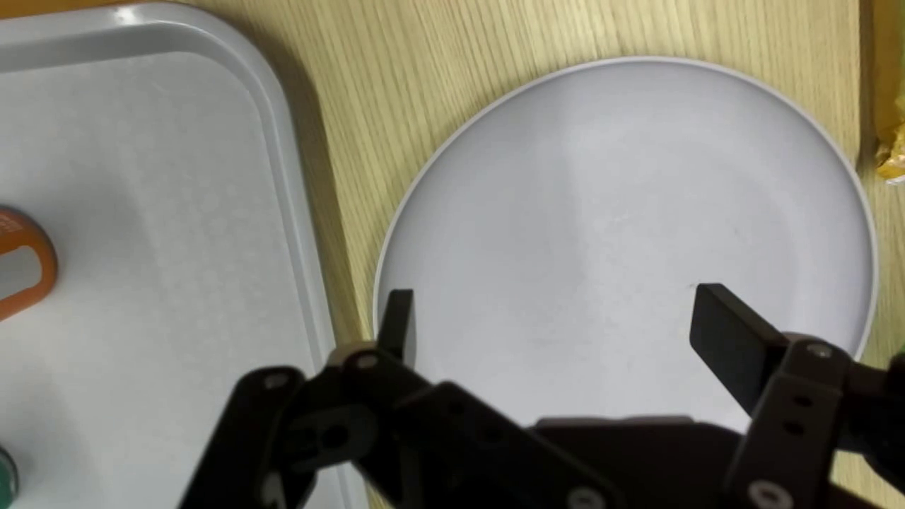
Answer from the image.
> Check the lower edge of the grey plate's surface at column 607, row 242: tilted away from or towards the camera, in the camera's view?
away
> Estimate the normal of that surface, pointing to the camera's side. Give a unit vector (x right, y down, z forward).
(-0.01, 0.30, -0.95)
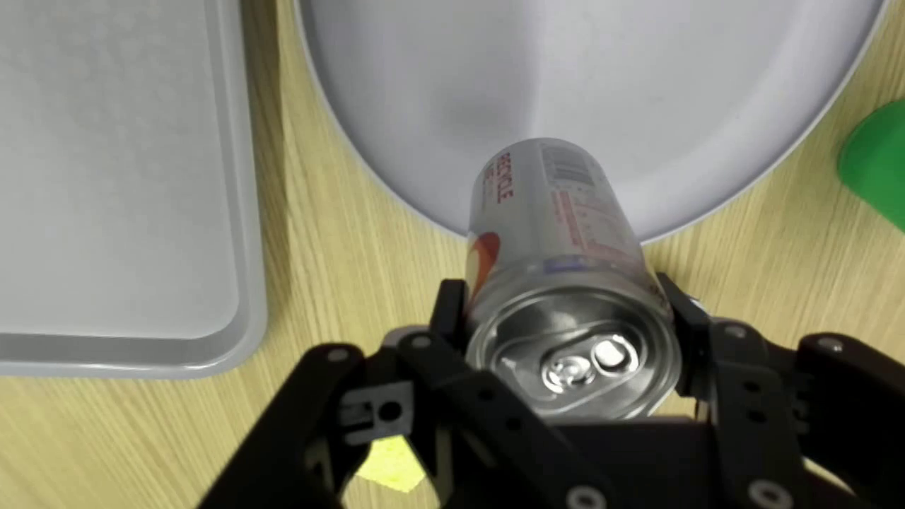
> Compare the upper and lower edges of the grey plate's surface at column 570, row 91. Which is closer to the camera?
the upper edge
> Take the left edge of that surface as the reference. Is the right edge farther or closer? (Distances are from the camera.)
farther
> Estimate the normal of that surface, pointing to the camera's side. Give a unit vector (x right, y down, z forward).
(0.08, 0.52, -0.85)
